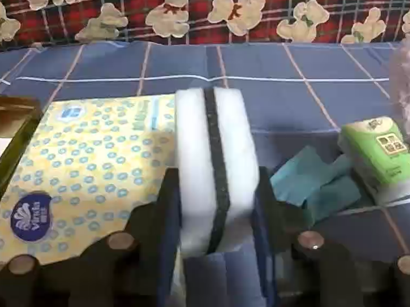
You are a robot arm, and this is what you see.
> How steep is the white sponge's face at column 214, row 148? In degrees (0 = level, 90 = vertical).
17°
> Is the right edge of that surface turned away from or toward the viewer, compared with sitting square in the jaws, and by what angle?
6° away from the viewer
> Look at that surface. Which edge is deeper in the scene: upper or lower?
the upper edge
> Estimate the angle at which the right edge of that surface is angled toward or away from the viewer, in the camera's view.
8° away from the viewer
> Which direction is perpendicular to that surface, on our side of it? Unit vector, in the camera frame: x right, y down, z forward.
[0.09, -0.53, -0.84]
